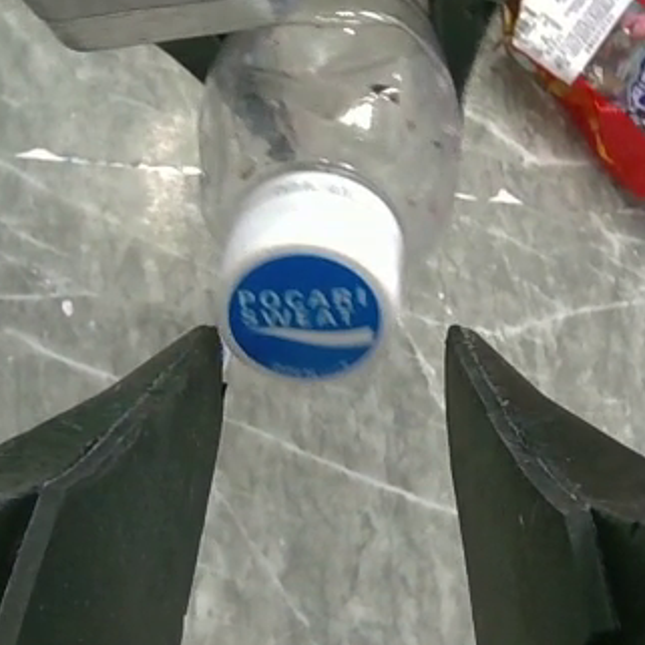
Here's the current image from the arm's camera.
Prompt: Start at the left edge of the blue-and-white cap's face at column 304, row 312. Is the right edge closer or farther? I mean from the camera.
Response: closer

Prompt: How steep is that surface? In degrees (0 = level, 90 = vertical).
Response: 51°

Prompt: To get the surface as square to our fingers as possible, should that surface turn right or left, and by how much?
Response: turn it 5° right

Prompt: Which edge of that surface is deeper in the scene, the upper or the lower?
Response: the lower edge

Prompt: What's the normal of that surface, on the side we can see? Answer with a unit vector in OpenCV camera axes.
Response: [-0.13, 0.54, -0.83]

